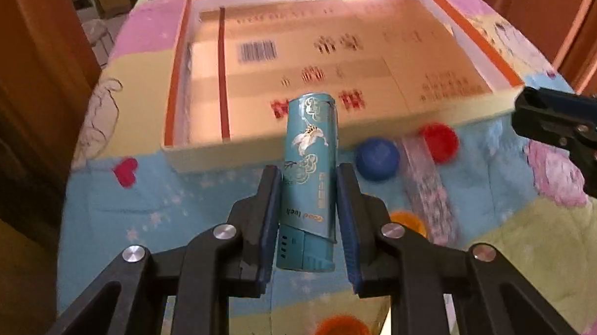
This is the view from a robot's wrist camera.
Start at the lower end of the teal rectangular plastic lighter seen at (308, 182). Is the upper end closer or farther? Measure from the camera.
Farther.
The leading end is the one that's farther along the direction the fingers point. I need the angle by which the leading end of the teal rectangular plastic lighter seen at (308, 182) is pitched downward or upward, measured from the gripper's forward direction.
39 deg up.
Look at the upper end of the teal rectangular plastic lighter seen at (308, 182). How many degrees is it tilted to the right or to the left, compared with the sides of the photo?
3 deg right.
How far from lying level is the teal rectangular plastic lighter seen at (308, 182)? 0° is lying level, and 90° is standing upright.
9 deg.
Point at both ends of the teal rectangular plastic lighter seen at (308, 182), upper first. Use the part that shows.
(313, 92) and (303, 271)
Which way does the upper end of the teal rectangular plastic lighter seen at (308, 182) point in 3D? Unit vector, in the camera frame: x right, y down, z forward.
[0.07, -0.93, 0.37]
